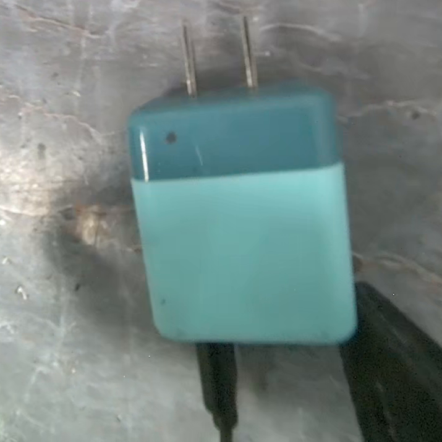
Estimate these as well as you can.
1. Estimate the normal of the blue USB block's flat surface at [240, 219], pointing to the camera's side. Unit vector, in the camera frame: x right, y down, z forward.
(-0.07, 0.37, -0.93)
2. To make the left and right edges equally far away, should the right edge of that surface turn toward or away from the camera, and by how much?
turn it 1° away from the camera
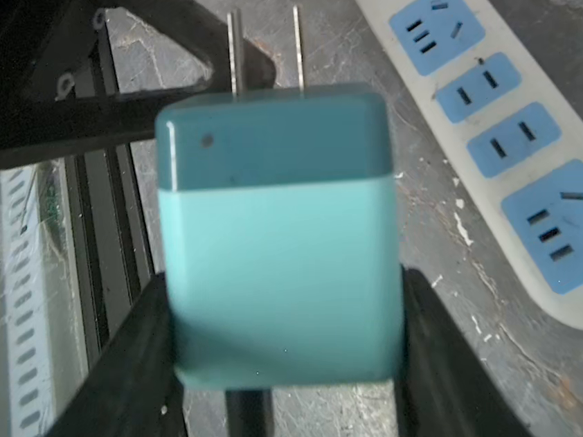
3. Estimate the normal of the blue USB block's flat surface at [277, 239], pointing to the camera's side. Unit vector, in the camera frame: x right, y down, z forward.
(-0.03, 0.33, -0.94)
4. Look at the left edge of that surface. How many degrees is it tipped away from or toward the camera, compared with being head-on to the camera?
3° away
